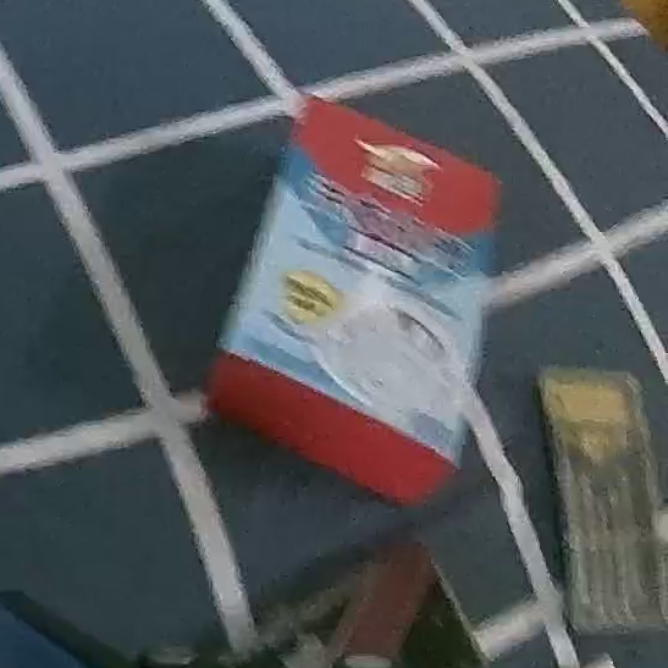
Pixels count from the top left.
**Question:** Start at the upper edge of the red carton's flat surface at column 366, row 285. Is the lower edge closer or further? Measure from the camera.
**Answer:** Closer.

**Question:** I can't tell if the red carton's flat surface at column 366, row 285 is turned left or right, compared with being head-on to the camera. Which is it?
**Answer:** Right.

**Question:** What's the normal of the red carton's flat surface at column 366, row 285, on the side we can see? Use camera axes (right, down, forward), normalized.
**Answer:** [0.31, -0.50, -0.81]

